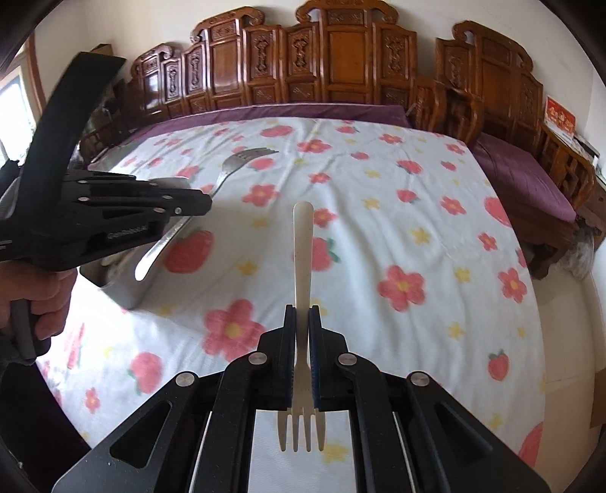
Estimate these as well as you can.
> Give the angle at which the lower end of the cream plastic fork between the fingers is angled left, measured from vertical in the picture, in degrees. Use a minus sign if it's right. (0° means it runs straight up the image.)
0
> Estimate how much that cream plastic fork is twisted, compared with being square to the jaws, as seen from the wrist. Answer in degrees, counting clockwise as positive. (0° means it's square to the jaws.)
0
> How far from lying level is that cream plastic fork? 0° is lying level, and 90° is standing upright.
14 deg
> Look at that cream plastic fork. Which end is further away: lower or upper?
The upper end
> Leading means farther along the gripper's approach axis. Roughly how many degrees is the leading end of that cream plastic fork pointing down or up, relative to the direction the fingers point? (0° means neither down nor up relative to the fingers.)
51 deg up
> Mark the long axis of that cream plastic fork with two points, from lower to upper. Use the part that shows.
x=301, y=451 and x=303, y=201
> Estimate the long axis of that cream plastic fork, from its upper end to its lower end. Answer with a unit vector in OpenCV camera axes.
x=-0.01, y=0.89, z=-0.45
